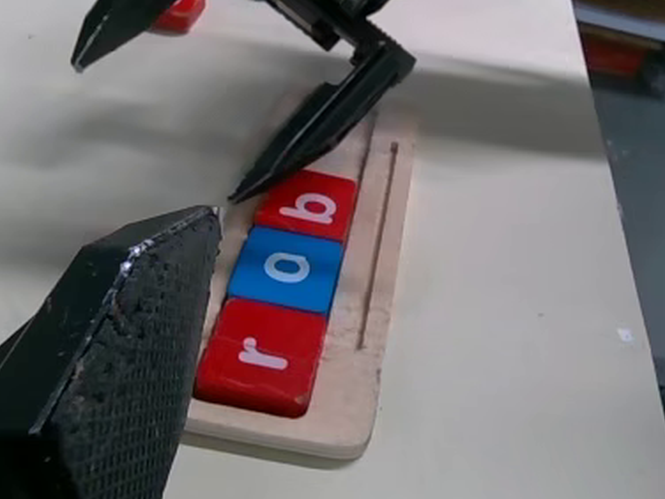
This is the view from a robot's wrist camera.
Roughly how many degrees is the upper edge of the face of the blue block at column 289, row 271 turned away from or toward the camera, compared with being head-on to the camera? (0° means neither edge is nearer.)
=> 42° away.
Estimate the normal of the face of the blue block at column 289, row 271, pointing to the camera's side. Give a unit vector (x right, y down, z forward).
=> [0.11, -0.69, -0.72]
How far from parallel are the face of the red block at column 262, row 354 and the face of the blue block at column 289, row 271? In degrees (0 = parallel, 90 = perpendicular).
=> 0°.
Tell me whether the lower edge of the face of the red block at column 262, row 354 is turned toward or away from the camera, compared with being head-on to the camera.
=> Toward.
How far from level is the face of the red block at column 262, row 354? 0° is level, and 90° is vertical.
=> 0°.
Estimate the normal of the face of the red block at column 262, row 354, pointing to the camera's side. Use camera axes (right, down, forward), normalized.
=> [0.11, -0.68, -0.72]
